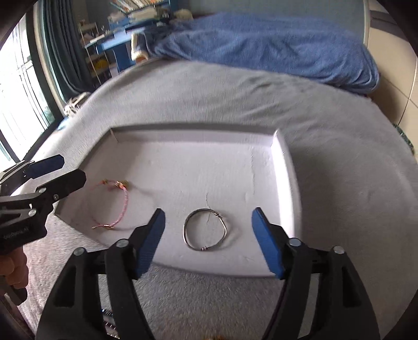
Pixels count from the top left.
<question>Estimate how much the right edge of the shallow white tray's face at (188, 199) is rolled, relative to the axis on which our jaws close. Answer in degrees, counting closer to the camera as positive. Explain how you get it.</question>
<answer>Normal (right, down, forward): [-0.07, -0.63, -0.77]
Line between the fingertips: [1.00, 0.00, 0.01]
Result: 5</answer>
